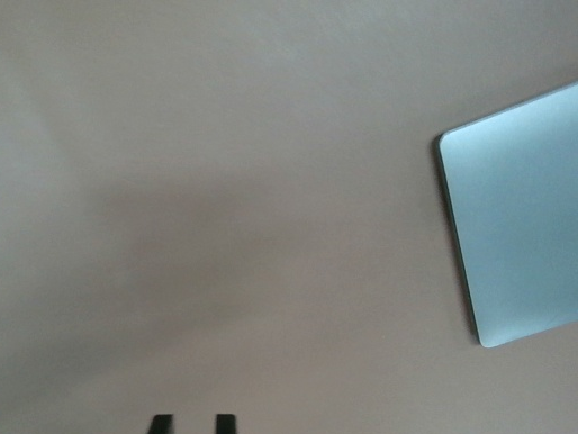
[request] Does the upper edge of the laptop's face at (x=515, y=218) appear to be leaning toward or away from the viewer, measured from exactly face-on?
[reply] toward
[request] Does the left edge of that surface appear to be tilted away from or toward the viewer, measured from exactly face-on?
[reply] toward
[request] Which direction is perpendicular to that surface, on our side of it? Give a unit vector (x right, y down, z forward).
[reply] (0.15, 0.22, -0.96)
